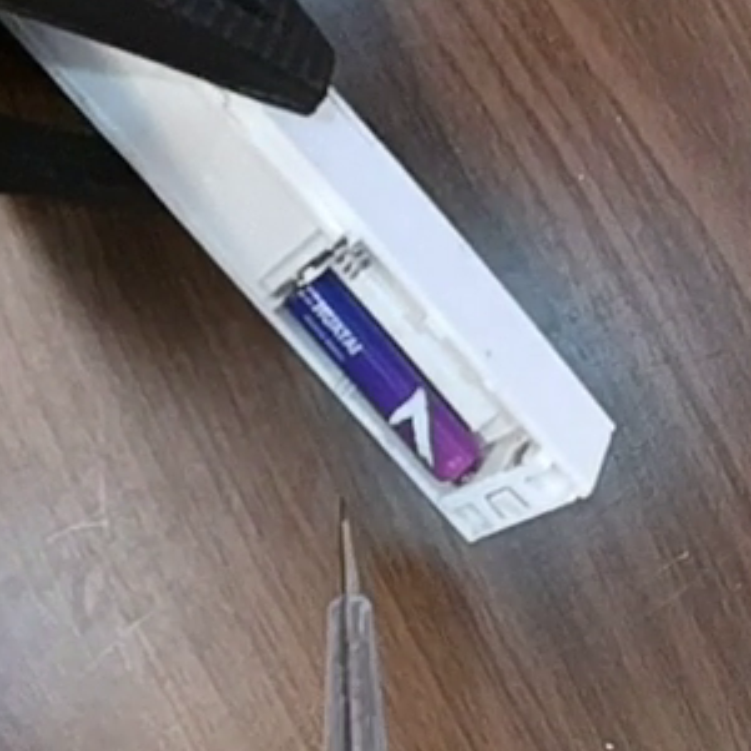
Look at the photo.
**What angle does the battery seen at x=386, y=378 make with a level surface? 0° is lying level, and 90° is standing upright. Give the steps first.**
Ends: lower x=472, y=472; upper x=300, y=284
Axis, upper to lower (right, down, forward): (0.67, 0.73, 0.16)
Up: (0.03, 0.05, -1.00)
Result: 6°

